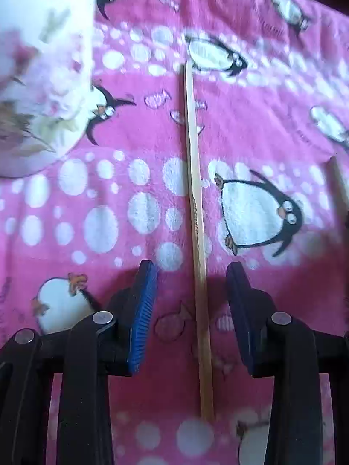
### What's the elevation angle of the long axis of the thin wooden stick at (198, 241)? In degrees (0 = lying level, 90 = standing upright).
0 deg

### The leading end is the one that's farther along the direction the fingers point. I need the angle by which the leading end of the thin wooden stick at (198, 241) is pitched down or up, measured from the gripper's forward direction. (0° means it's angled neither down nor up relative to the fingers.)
up by 51 deg

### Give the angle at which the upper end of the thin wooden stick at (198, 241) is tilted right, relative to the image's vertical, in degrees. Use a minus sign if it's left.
-3

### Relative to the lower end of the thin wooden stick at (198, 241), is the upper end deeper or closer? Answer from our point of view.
deeper

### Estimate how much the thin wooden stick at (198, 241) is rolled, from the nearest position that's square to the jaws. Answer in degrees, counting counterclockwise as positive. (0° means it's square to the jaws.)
3

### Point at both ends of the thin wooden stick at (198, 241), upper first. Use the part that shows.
(187, 59) and (207, 421)

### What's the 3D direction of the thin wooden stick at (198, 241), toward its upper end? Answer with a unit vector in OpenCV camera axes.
[-0.02, -0.95, 0.32]

